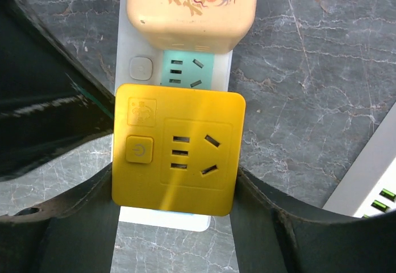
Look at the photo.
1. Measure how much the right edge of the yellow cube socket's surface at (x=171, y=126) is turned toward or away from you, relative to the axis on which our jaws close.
2 degrees toward
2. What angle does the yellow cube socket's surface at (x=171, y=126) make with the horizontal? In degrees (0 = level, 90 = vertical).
3 degrees
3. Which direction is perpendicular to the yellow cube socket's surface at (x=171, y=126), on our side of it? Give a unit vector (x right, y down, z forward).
(0.05, 0.15, -0.99)
